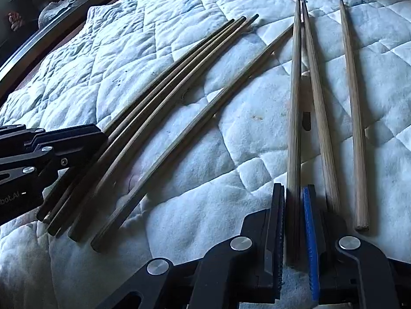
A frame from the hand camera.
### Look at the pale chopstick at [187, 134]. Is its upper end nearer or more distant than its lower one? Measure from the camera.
more distant

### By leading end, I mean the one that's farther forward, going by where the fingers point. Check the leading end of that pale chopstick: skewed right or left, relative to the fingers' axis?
right

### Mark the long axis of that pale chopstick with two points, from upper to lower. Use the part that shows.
[294, 28] and [94, 249]

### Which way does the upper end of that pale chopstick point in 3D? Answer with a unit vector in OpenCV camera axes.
x=0.62, y=-0.72, z=0.31

